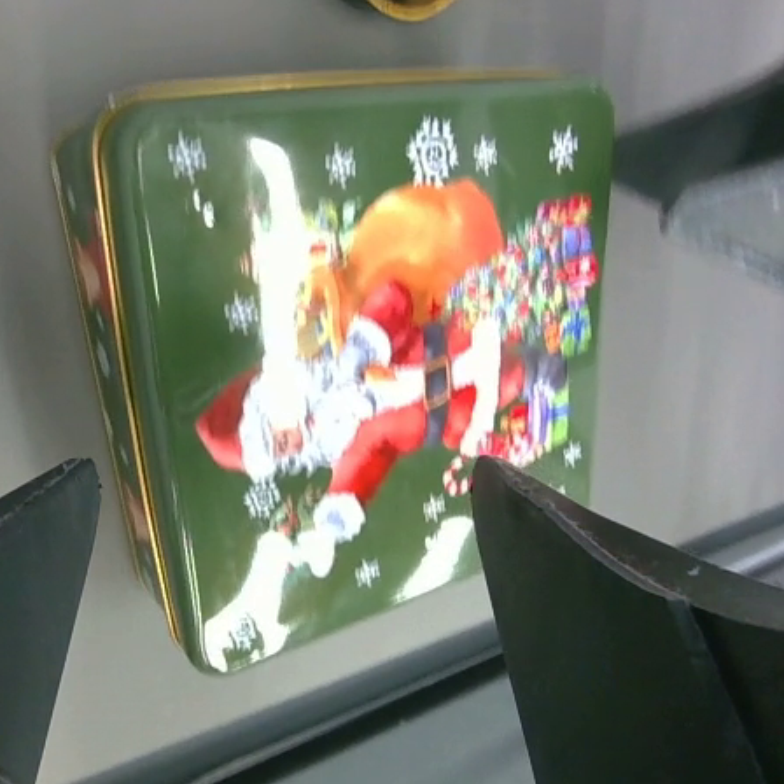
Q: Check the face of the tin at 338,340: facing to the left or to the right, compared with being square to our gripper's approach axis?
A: Right.
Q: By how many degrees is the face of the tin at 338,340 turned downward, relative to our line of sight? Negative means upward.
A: 12
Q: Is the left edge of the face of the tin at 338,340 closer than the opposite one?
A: Yes.
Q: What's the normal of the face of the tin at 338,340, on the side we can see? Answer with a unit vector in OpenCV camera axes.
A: x=0.58, y=0.24, z=-0.78
